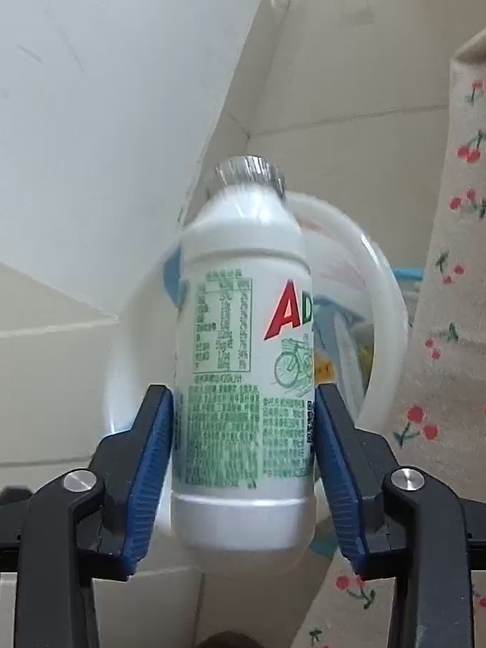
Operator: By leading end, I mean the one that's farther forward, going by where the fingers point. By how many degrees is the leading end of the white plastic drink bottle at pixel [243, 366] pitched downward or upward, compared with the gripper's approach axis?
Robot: Upward by 56 degrees.
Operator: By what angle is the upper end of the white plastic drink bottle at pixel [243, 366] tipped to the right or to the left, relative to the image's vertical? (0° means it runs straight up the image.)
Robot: 0 degrees.
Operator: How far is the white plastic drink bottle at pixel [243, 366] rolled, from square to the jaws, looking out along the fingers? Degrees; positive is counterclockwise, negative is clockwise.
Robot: 1
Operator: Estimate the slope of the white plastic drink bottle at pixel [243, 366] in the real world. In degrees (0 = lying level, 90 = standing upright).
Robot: 5 degrees.
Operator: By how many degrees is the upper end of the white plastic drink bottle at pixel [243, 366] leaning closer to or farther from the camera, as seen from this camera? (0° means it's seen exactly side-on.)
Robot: Farther from the camera by 10 degrees.
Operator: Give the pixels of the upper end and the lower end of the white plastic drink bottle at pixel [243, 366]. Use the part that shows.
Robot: [242, 156] and [245, 574]
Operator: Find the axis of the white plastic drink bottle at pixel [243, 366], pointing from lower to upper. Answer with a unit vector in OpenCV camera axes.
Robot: x=-0.01, y=-0.97, z=0.24
